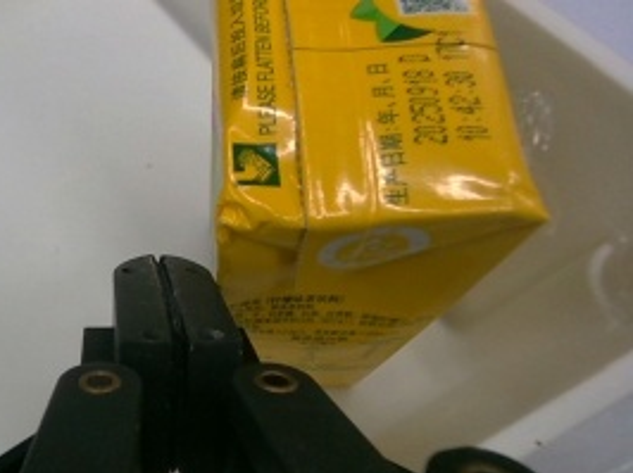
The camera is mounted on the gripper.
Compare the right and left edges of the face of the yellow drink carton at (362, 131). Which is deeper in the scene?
right
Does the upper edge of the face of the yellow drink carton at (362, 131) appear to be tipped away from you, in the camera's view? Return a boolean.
true
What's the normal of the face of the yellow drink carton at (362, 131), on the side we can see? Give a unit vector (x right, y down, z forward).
[0.11, -0.38, -0.92]
